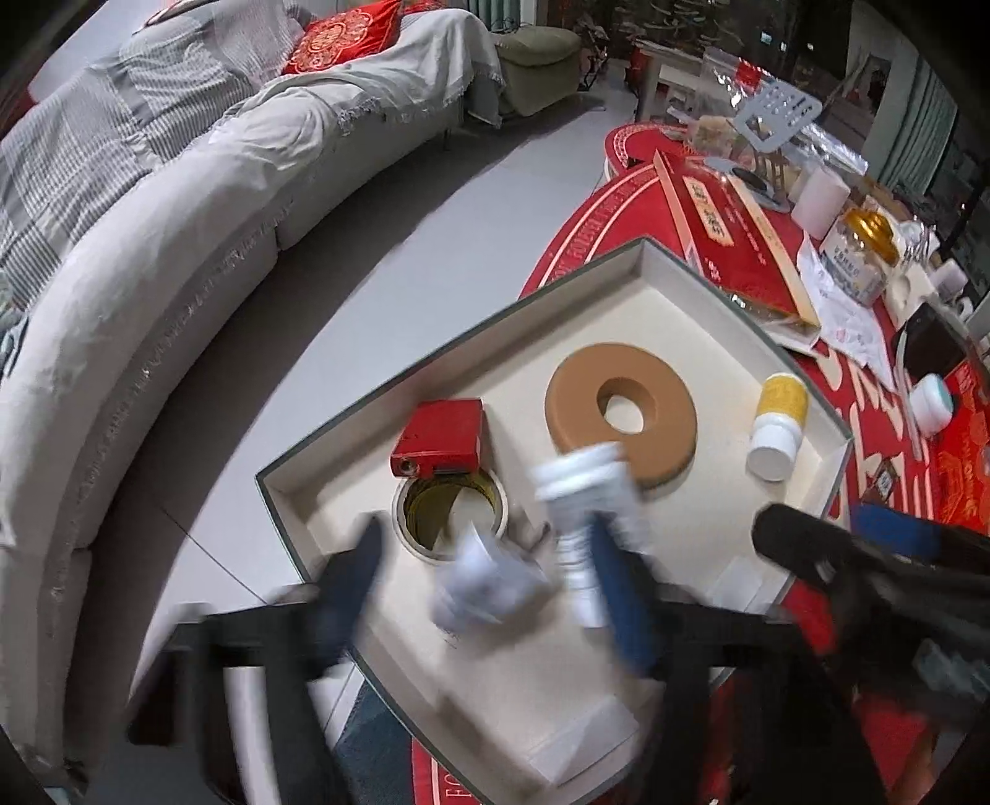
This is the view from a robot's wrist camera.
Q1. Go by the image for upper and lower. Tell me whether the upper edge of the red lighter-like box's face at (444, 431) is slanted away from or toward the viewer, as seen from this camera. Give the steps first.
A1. Normal (right, down, forward): (-0.05, -0.94, -0.34)
Result: away

